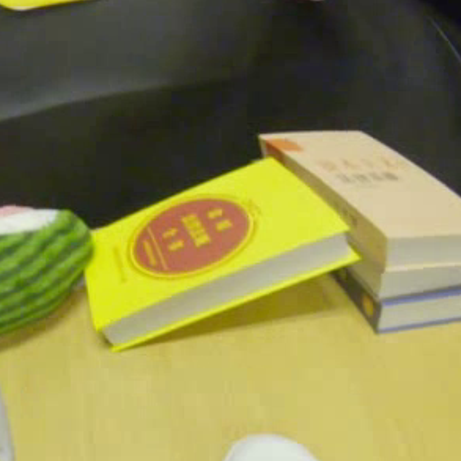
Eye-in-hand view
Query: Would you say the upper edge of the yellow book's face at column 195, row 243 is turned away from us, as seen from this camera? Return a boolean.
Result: True
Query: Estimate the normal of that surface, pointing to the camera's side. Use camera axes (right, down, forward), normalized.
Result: x=-0.34, y=-0.72, z=-0.60
